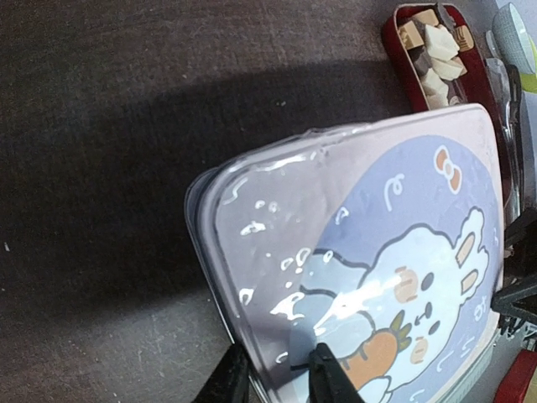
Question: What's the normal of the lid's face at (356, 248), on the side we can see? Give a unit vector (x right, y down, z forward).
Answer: [0.35, 0.04, -0.94]

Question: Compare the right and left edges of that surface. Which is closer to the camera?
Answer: The left edge

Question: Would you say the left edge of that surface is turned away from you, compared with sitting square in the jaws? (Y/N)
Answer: N

